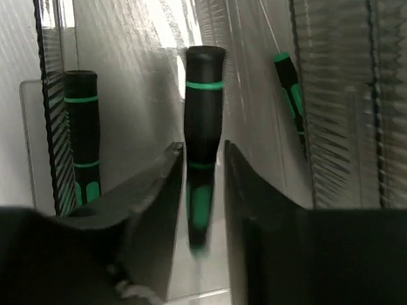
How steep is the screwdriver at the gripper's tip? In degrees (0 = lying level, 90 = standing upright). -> 9°
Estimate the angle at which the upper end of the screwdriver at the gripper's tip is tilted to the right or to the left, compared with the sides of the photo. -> 2° right
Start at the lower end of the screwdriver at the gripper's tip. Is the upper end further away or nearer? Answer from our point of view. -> nearer
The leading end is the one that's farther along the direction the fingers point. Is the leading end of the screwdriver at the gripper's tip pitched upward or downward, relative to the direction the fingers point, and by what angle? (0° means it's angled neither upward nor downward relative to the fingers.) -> 57° up
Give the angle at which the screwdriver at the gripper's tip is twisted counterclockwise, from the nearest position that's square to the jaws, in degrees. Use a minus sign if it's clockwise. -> -2
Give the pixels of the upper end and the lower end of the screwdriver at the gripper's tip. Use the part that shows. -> (204, 46) and (198, 254)
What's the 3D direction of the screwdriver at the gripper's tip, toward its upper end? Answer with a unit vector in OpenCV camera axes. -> x=0.03, y=-0.91, z=-0.42
